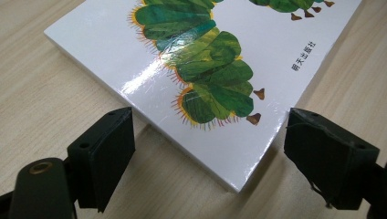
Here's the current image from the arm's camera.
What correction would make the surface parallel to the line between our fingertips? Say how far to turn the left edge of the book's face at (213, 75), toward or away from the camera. turn it away from the camera by 4 deg
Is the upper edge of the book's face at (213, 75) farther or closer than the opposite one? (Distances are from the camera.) farther
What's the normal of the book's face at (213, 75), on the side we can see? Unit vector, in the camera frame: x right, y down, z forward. x=0.06, y=-0.34, z=-0.94
